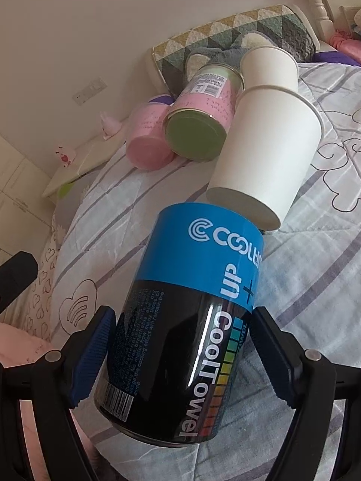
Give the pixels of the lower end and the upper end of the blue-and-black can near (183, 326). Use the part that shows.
(151, 443) and (211, 205)
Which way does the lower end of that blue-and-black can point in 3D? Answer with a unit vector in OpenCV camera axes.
(-0.24, 0.90, -0.37)
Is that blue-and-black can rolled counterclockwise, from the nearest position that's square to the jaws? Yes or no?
no
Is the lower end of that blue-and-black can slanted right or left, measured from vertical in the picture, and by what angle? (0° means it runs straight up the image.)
left by 14 degrees
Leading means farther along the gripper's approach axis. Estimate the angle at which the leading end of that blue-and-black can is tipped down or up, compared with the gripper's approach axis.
up by 55 degrees
